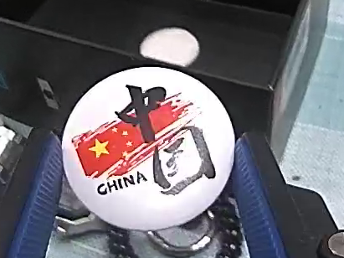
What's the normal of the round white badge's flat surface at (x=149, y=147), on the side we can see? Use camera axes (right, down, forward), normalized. (-0.03, -0.33, -0.94)
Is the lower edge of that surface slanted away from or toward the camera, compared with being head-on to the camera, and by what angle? toward by 17°
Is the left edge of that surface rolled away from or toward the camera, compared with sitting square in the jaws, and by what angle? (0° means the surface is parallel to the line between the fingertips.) away by 4°
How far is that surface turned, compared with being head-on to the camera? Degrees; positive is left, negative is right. 4
